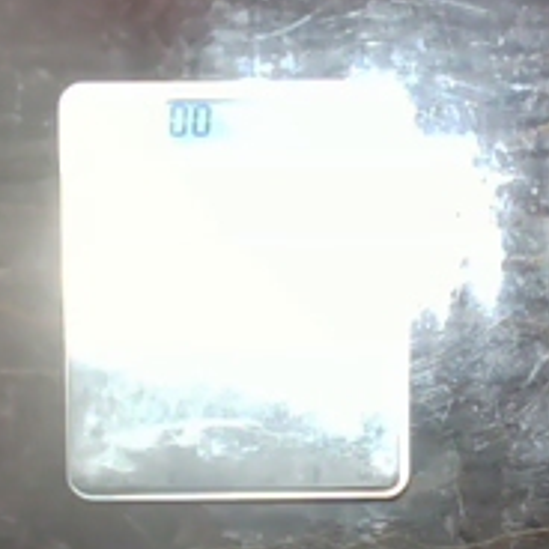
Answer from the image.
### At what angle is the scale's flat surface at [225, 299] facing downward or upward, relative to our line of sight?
8° up

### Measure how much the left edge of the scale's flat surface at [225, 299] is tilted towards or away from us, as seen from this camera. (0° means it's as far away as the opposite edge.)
6° away

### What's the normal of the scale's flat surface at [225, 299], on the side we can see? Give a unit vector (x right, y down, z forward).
x=-0.06, y=-0.16, z=-0.98

